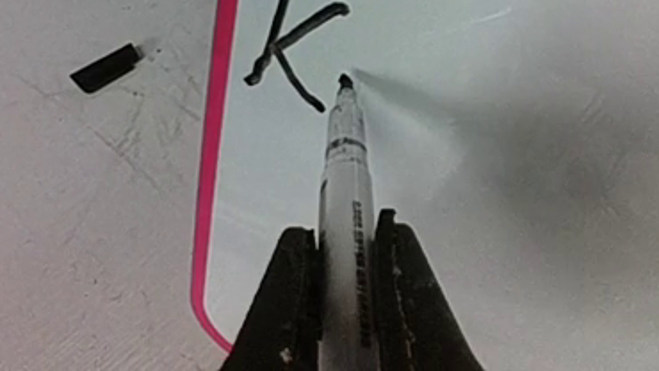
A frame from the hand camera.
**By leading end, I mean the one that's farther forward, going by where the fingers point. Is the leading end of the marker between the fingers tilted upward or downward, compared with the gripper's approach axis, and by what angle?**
Down by 11 degrees.

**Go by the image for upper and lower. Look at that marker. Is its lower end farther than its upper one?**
No.

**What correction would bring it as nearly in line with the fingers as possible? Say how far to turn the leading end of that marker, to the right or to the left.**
Turn it left by 1 degree.

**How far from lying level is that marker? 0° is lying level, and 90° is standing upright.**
31 degrees.

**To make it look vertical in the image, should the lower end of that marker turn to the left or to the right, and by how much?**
0 degrees.

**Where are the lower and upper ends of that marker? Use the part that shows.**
[345, 370] and [347, 75]

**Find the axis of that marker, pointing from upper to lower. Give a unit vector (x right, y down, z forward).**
[-0.03, 0.62, -0.79]

